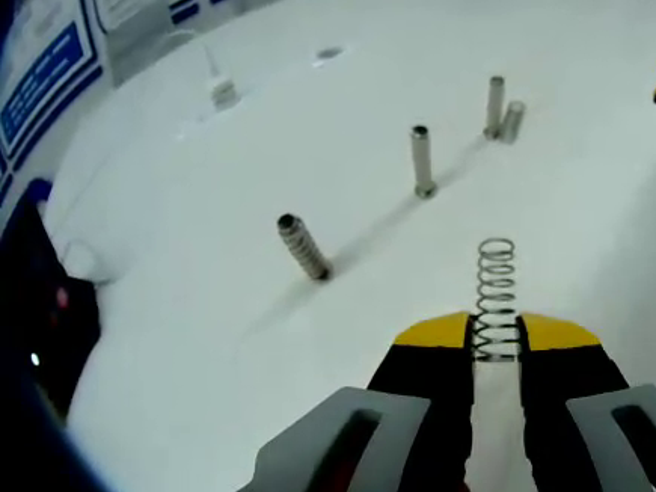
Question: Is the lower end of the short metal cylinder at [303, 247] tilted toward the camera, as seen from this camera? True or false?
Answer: False

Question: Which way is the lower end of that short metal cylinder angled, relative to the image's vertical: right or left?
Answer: Right

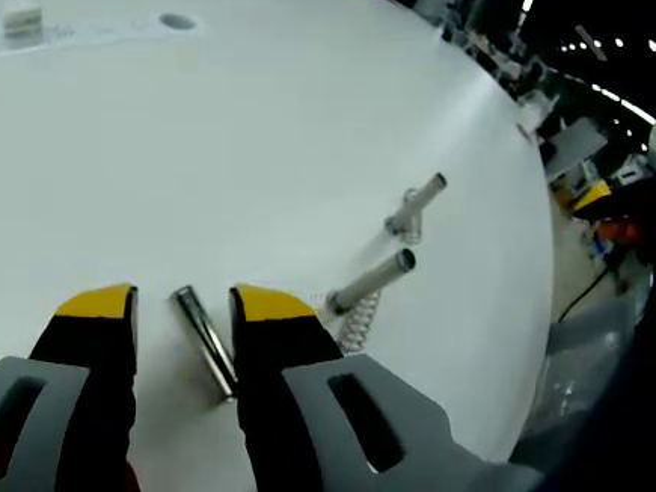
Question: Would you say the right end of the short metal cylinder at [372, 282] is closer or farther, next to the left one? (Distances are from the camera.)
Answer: Closer

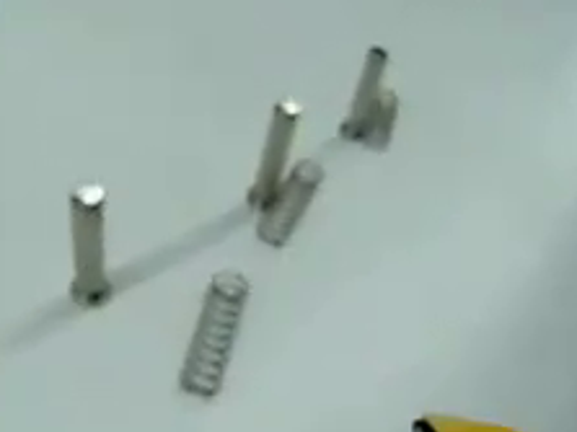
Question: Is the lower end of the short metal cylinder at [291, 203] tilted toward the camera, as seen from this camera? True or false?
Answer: True

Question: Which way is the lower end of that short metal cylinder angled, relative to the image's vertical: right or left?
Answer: Left

